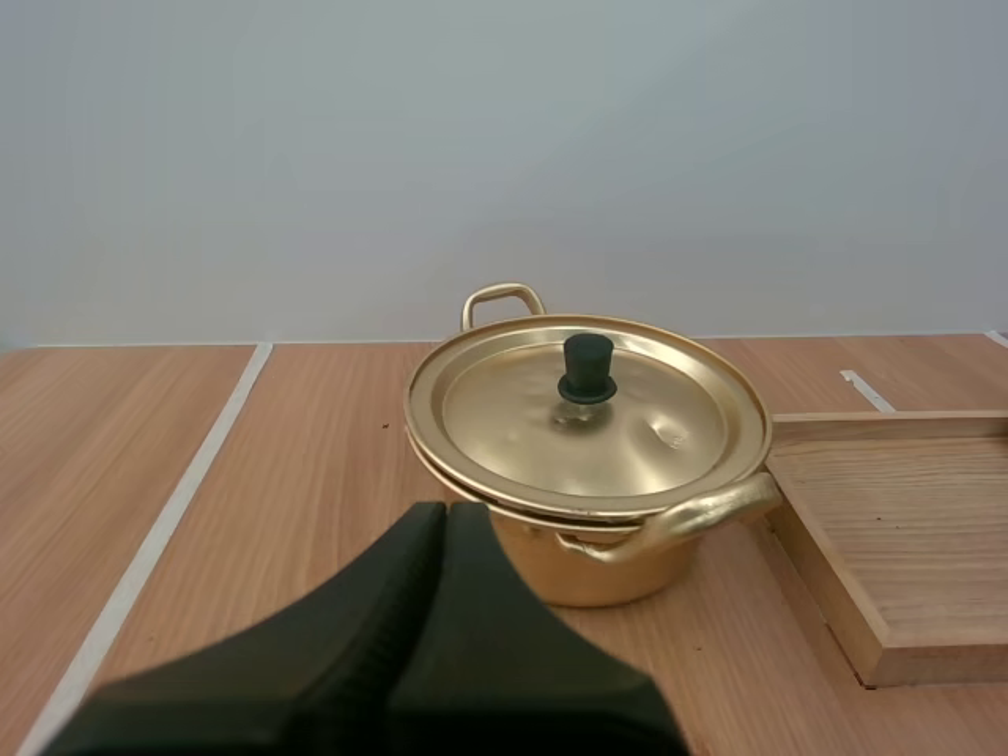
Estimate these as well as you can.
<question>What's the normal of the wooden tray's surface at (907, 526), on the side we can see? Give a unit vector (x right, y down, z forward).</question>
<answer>x=0.01, y=-0.86, z=-0.52</answer>
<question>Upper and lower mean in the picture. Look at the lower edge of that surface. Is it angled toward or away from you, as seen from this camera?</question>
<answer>Toward me.</answer>
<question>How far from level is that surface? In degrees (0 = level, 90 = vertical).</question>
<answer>0 degrees.</answer>
